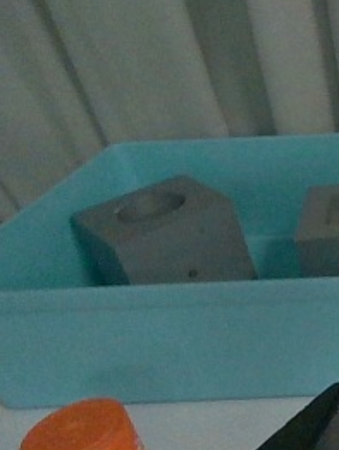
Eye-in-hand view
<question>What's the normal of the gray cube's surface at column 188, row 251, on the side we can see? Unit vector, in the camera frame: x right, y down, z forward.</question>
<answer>(0.38, 0.30, -0.88)</answer>
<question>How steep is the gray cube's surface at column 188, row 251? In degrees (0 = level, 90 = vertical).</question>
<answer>89 degrees</answer>
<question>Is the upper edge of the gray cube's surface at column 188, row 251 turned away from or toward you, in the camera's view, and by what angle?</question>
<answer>21 degrees toward</answer>
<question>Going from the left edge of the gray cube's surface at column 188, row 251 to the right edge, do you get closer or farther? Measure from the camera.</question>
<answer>farther</answer>
